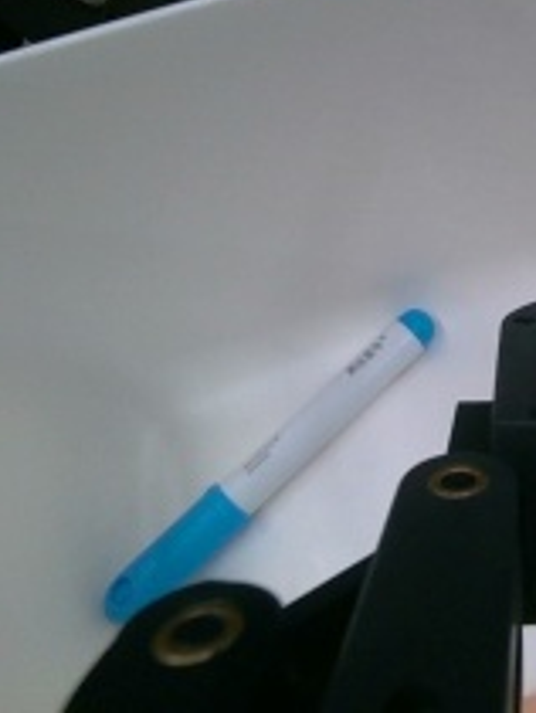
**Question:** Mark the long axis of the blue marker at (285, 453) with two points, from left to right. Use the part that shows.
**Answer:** (108, 618) and (432, 317)

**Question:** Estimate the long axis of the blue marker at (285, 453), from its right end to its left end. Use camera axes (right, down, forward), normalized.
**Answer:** x=-0.74, y=0.68, z=-0.04

